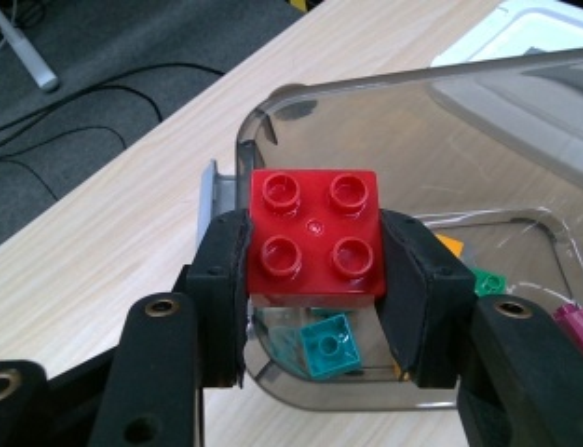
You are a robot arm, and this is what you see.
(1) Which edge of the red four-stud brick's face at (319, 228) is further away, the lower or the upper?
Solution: the upper edge
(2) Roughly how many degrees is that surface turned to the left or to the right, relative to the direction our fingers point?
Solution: 0°
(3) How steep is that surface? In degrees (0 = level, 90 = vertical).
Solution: 10°
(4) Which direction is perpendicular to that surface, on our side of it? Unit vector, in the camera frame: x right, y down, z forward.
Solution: (0.03, -0.39, -0.92)
